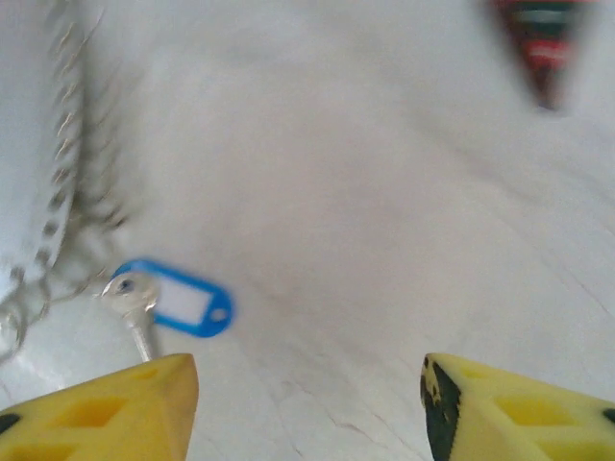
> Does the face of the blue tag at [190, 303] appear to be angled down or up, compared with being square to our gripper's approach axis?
up
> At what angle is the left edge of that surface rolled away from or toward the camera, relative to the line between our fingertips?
16° toward
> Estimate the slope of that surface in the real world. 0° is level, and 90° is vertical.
0°
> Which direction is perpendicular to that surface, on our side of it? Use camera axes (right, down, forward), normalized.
x=0.27, y=0.04, z=-0.96
